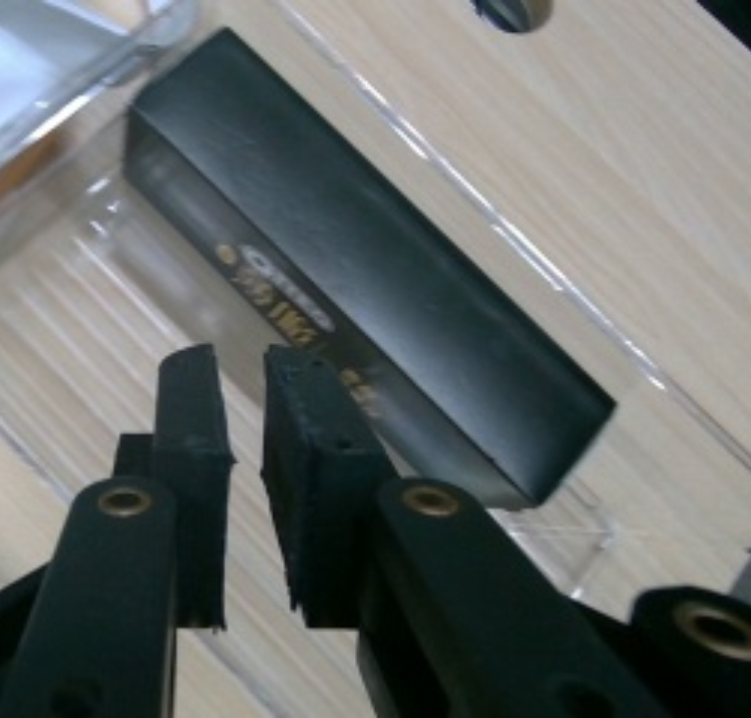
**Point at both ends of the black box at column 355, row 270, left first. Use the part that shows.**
column 156, row 74 and column 567, row 482

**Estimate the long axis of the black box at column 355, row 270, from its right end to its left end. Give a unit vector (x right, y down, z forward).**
[-0.68, -0.71, -0.16]

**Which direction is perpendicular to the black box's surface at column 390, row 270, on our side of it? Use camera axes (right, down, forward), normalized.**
[0.40, -0.18, -0.90]

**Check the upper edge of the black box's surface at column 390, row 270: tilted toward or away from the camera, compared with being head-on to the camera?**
away from the camera

